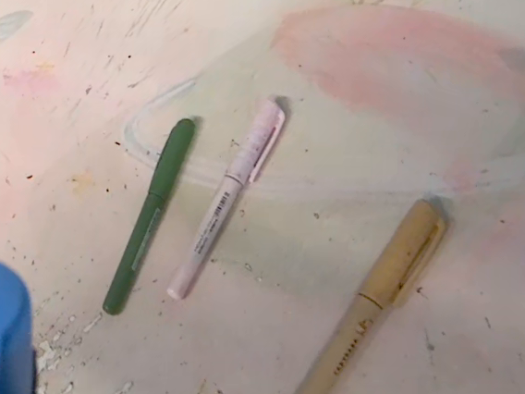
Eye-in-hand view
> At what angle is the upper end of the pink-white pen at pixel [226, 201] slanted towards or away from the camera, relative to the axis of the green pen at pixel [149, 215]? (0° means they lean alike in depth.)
towards by 4°
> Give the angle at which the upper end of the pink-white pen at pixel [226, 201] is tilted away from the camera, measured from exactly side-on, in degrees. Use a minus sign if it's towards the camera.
16
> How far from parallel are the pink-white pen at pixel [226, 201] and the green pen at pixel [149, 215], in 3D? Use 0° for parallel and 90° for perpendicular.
9°
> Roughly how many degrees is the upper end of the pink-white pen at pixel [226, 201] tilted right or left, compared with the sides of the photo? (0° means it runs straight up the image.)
right by 29°
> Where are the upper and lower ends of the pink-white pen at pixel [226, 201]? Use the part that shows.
[280, 102] and [173, 298]
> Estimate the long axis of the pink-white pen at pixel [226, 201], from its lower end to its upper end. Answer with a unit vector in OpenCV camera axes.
(0.46, -0.84, 0.29)
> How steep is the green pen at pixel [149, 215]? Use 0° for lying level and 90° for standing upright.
0°
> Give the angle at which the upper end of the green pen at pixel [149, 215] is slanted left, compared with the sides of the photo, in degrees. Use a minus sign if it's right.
-22
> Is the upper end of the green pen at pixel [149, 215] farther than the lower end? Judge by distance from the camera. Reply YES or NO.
YES
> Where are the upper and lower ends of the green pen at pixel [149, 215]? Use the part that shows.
[188, 117] and [110, 315]
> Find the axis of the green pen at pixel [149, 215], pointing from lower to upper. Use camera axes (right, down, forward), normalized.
(0.32, -0.88, 0.35)
